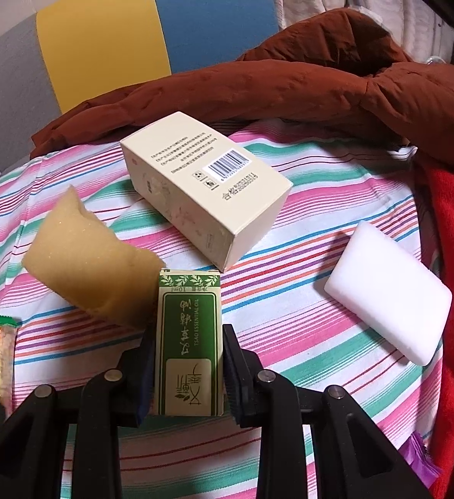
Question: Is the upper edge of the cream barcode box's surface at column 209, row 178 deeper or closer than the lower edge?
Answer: Deeper.

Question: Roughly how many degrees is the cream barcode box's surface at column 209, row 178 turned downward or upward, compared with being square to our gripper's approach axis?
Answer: Up by 34 deg.

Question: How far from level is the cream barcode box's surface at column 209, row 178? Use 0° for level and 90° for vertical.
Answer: 8 deg.

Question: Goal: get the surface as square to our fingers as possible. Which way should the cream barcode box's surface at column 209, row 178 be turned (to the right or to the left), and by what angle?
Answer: Turn it right by 3 deg.

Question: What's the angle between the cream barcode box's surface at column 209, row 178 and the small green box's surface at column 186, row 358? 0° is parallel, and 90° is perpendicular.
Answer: 4 deg.

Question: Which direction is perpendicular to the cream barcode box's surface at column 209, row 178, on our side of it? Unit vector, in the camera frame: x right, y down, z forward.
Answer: x=0.11, y=-0.40, z=-0.91

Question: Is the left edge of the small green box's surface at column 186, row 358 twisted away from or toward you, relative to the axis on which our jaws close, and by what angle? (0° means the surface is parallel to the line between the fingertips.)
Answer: Away by 4 deg.

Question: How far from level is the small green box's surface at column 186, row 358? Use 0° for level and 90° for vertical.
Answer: 4 deg.

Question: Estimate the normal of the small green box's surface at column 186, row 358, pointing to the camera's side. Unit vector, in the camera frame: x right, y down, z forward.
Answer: x=0.08, y=-0.46, z=-0.88

